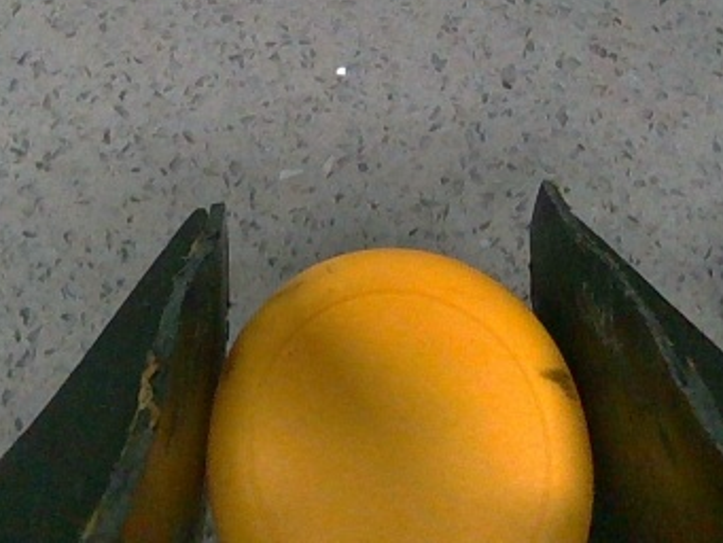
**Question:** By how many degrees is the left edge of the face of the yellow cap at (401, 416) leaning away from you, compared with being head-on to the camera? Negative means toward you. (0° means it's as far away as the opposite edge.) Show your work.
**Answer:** Normal (right, down, forward): [0.00, -0.29, -0.96]
Result: -2

